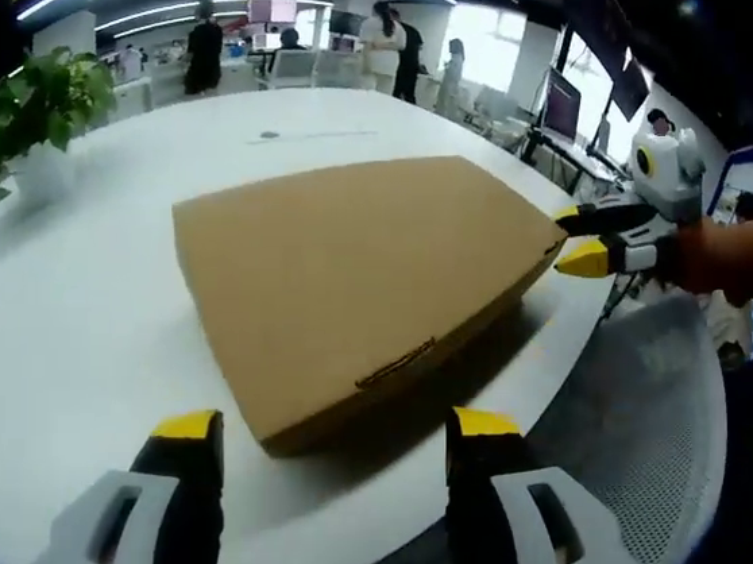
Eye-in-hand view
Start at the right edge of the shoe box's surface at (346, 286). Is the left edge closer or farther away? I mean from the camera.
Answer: Closer
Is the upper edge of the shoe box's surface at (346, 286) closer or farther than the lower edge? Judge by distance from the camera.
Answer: Farther
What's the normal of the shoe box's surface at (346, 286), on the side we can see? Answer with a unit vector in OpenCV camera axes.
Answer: [0.20, -0.65, -0.74]
